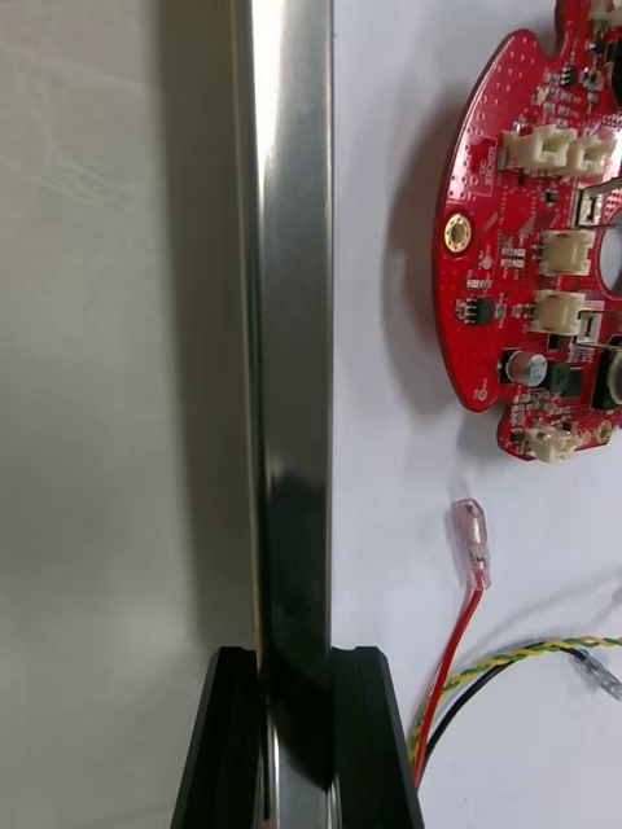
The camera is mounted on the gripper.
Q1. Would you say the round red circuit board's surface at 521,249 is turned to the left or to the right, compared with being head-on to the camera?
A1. right

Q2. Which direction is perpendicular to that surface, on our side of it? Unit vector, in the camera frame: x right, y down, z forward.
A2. (0.31, 0.24, -0.92)

